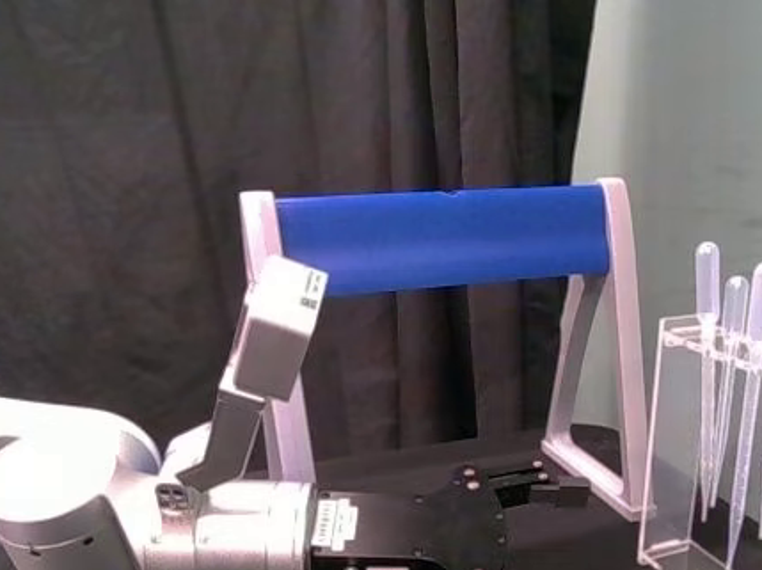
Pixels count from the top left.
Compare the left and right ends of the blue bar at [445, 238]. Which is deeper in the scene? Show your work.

Ends: right [609, 229]; left [280, 249]
Axis, left to right (right, down, forward): x=0.95, y=-0.09, z=0.29
Result: The right end

